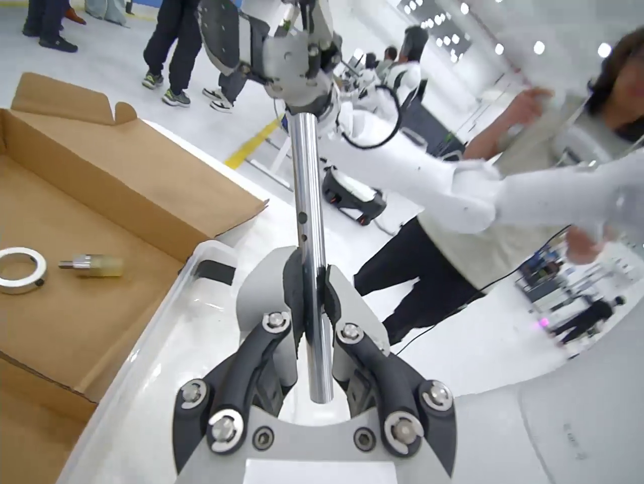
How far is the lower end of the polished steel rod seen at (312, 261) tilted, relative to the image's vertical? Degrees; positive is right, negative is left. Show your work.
Ends: lower (322, 403); upper (303, 113)
Result: 4
